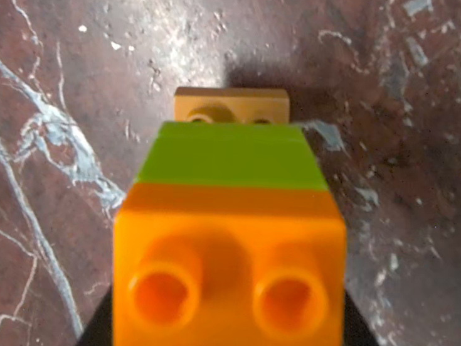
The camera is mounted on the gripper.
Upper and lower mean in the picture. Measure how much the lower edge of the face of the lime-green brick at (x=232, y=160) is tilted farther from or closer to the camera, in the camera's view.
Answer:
closer to the camera by 67 degrees
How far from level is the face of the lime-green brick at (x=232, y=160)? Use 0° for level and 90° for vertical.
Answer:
89 degrees
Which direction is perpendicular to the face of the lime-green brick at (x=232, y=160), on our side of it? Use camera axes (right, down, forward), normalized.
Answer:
(0.03, -0.91, -0.41)
